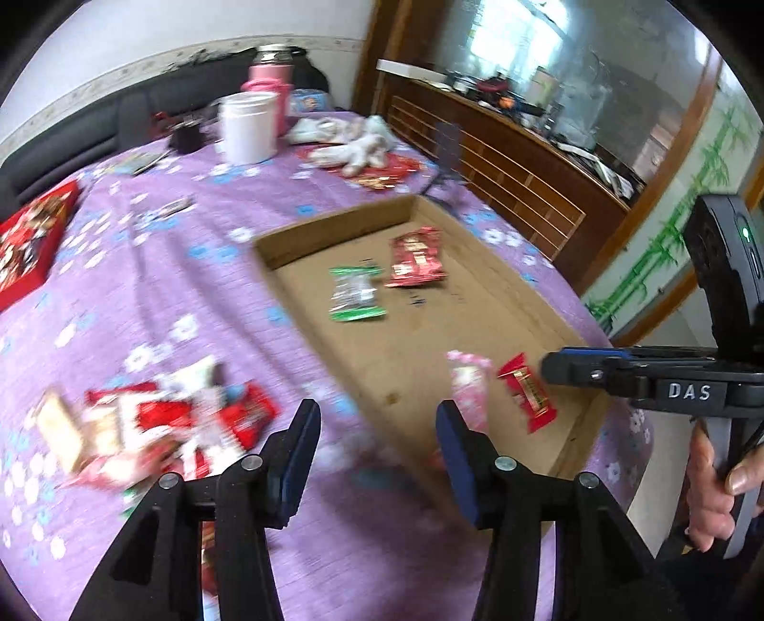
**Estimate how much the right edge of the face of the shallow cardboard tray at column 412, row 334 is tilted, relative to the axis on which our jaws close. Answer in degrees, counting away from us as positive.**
11

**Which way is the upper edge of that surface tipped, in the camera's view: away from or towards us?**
Away from us.

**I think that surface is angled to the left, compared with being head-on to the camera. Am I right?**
No.

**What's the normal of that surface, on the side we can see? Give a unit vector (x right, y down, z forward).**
(0.22, -0.60, -0.77)

